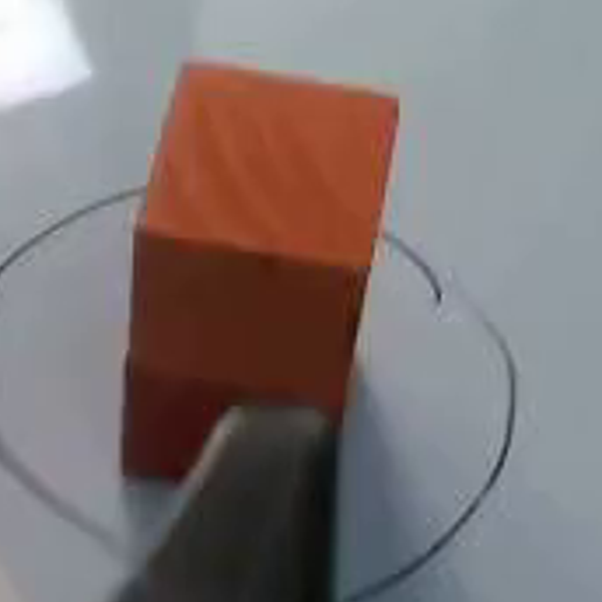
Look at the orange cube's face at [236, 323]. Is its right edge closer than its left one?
Yep
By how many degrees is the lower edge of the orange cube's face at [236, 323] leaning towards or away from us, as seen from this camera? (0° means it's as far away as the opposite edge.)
Away by 56 deg
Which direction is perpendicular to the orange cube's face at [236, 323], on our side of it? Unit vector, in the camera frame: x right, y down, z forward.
x=-0.14, y=0.82, z=-0.56
